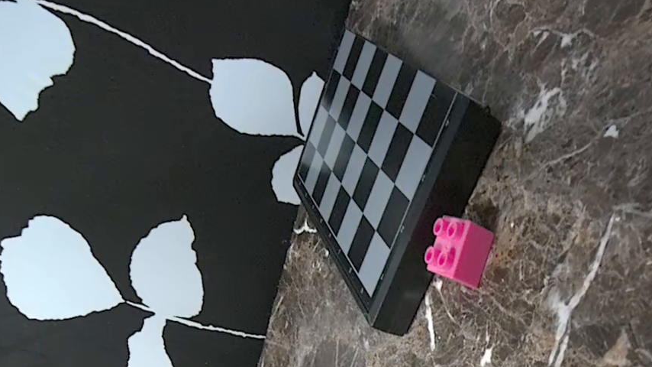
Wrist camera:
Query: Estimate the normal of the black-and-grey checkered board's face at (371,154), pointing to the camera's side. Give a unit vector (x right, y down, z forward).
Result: x=-0.89, y=-0.34, z=-0.29
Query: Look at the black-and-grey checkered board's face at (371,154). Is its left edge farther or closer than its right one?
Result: Farther.
